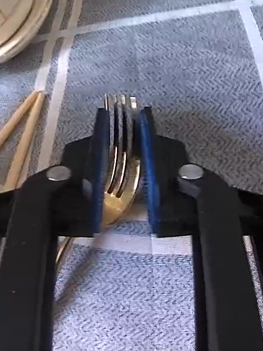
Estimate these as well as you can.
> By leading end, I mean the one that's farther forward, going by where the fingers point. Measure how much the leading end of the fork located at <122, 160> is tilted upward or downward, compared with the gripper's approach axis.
66 deg up.
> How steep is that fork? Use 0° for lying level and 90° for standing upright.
30 deg.
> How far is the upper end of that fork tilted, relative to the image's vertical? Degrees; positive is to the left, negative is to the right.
-2
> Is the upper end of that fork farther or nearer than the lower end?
Nearer.
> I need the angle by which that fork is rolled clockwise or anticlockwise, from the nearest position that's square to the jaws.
2 deg clockwise.
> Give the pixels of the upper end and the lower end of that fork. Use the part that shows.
<124, 94> and <119, 226>
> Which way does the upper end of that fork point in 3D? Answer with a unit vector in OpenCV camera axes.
(0.04, -0.96, -0.28)
